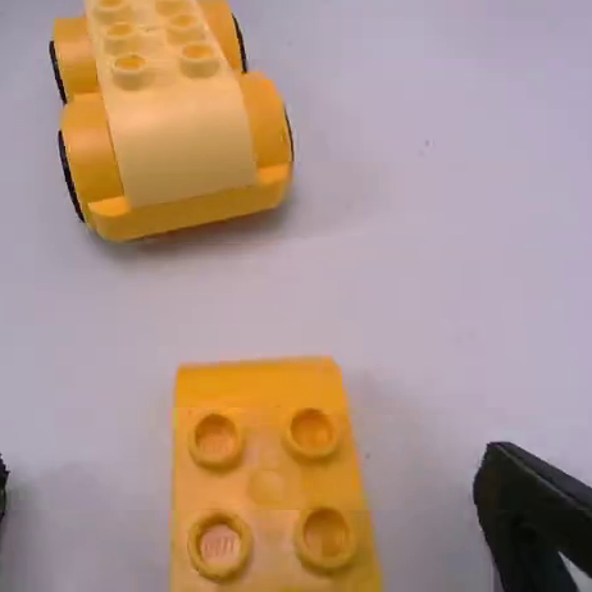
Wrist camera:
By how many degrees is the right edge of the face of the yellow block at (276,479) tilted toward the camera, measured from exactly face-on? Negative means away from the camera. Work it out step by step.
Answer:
Normal (right, down, forward): x=0.05, y=-0.60, z=-0.80
Result: -2
